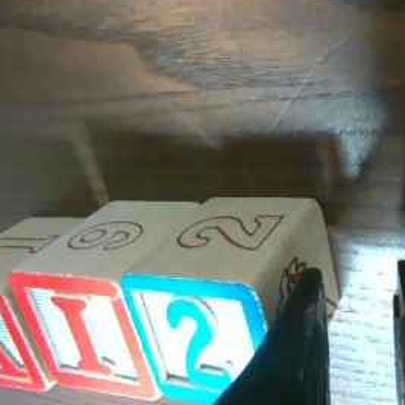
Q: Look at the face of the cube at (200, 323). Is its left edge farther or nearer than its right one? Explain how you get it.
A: Normal (right, down, forward): [-0.51, 0.44, -0.73]
Result: Farther
